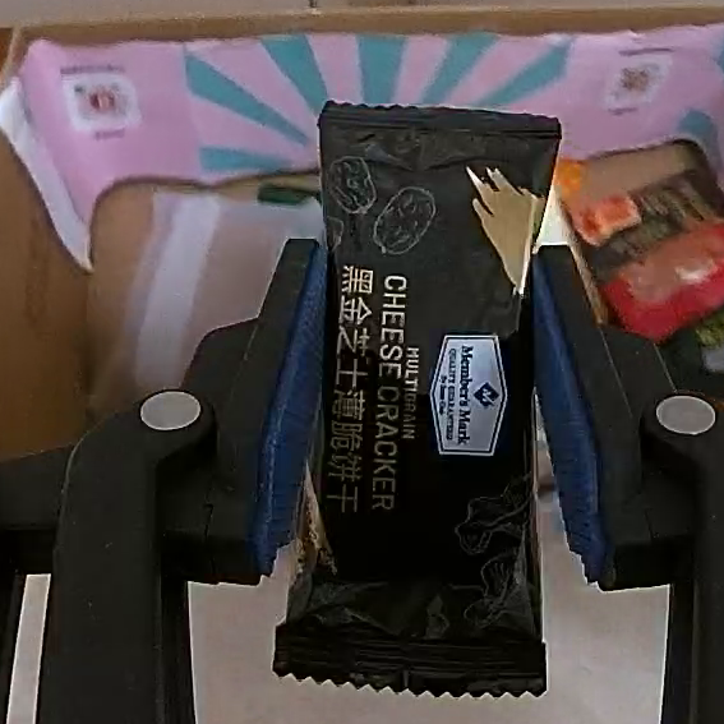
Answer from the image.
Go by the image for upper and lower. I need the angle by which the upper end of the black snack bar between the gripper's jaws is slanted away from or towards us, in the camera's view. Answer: 1 degree away from us.
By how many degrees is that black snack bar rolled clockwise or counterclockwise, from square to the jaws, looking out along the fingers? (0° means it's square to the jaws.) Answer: 4 degrees clockwise.
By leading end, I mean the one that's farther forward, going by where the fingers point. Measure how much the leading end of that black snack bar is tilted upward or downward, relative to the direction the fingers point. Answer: 49 degrees upward.
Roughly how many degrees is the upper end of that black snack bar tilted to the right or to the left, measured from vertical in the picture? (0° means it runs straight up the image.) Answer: 3 degrees to the right.
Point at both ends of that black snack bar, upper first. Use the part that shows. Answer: (444, 109) and (412, 691)
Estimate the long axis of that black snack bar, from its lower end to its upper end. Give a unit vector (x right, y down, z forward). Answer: x=0.07, y=-1.00, z=0.07
